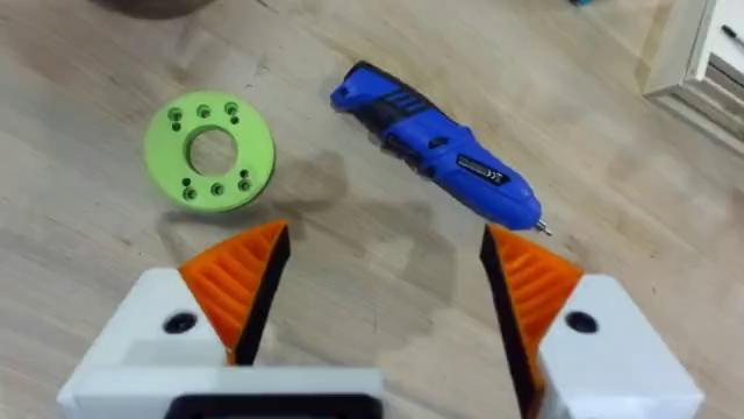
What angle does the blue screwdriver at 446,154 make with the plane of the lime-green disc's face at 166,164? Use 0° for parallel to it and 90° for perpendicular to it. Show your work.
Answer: Ends: left 345,74; right 550,236
Axis, right to left (right, down, forward): [-0.80, -0.58, -0.17]
Other normal: [0.25, 0.00, -0.97]
Result: 2°
